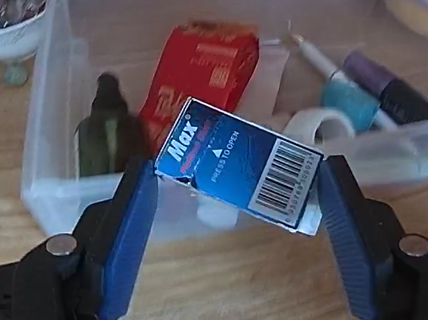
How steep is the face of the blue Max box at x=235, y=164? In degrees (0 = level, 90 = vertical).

17°

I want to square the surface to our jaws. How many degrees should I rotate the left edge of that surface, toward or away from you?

Turn it away from me by 4°

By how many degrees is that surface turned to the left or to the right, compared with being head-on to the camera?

Right by 5°

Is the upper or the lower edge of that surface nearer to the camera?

Lower

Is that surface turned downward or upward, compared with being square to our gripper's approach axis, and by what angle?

Up by 45°

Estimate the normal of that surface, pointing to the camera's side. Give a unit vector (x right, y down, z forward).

x=0.03, y=-0.28, z=-0.96

